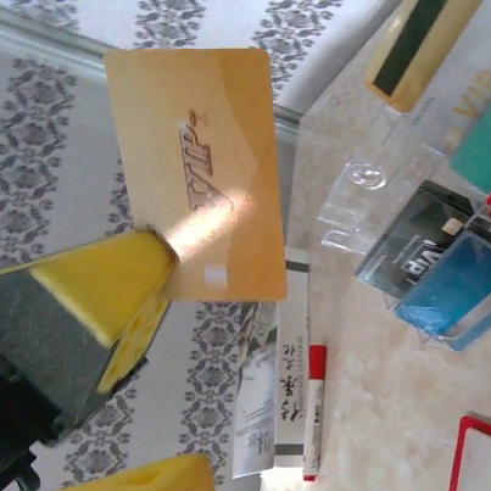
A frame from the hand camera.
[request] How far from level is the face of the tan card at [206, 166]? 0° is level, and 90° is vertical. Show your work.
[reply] Normal (right, down, forward): x=-0.30, y=0.23, z=-0.93
Up: x=-0.96, y=-0.18, z=-0.22
Result: 64°.
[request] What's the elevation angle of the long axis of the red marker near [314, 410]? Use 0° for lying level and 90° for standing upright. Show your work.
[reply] Ends: lower [310, 480]; upper [319, 345]
Axis, upper to lower (right, down, forward): x=-0.12, y=0.94, z=-0.31
Up: x=-0.96, y=-0.18, z=-0.22
Result: 0°.
